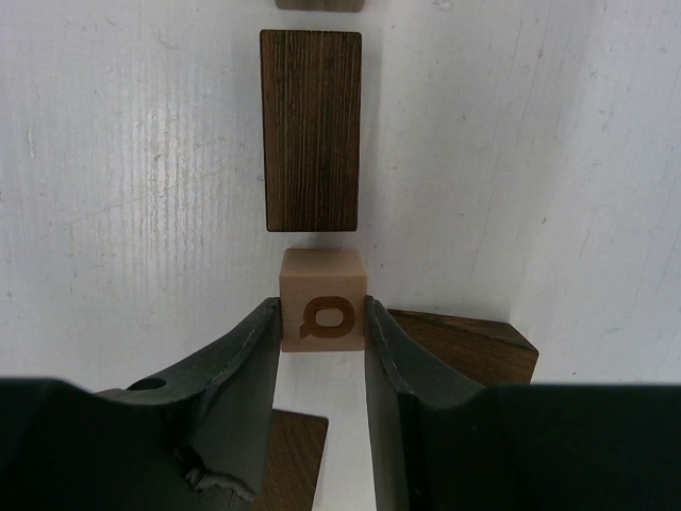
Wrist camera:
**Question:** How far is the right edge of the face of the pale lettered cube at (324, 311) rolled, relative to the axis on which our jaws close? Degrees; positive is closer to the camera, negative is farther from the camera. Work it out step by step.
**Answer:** Normal (right, down, forward): [0.09, 0.28, -0.95]
Line between the fingertips: [1.00, 0.01, 0.00]
Result: -5

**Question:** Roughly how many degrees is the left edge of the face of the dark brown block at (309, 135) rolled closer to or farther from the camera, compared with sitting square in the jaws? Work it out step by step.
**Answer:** Normal (right, down, forward): [0.06, 0.28, -0.96]
Line between the fingertips: [1.00, 0.01, 0.00]
Result: closer to the camera by 3 degrees

